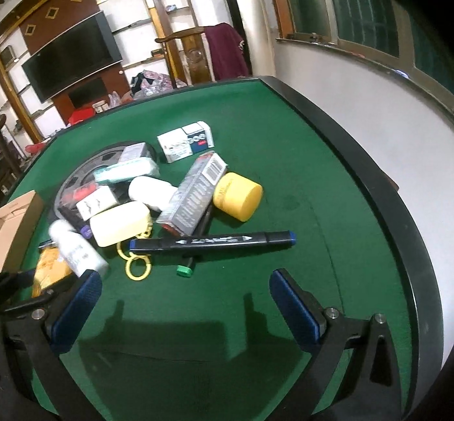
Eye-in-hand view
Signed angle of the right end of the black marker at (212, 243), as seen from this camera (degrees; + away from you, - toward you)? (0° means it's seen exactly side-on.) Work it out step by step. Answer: Ends: right (295, 236); left (129, 246)
Axis, left to right (right, down, forward): x=0.99, y=-0.06, z=0.16
Result: 5
